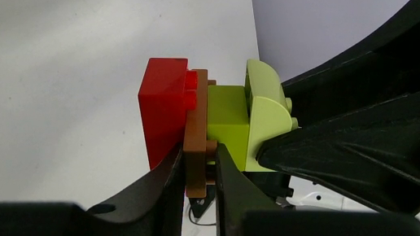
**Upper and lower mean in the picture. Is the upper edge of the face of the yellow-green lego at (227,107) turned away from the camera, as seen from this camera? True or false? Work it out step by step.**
Normal (right, down, forward): x=0.03, y=-0.75, z=-0.66
Result: True.

